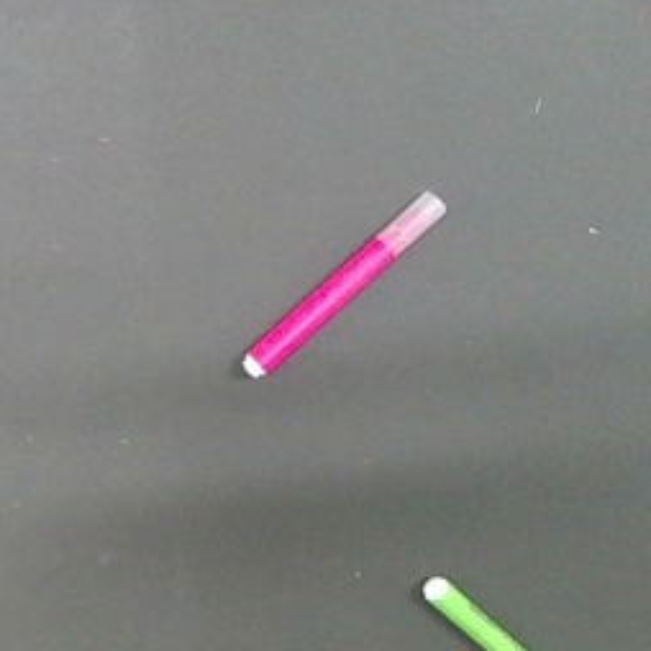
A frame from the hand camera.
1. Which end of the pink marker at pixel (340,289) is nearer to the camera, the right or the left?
The left end
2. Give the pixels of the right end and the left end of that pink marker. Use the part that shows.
(439,198) and (248,373)
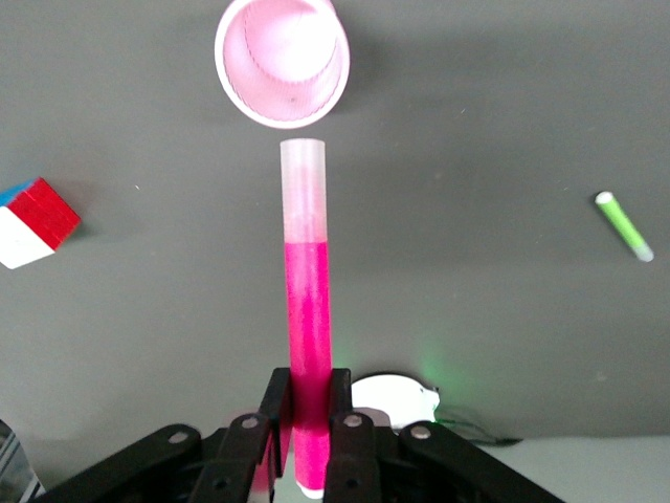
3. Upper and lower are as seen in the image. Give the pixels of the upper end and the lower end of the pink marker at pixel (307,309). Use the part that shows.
(303,138) and (312,498)
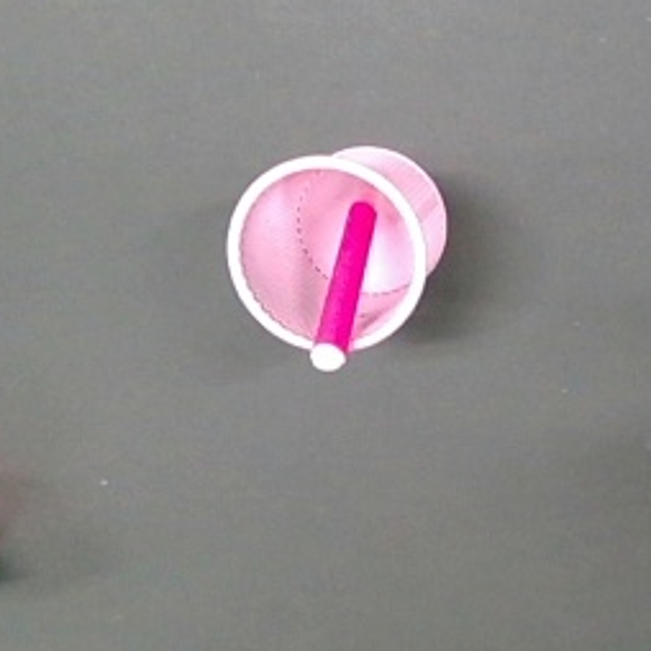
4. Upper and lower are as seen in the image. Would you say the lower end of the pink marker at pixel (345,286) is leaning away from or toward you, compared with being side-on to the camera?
Toward me
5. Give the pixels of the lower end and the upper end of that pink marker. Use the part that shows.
(324,370) and (366,202)
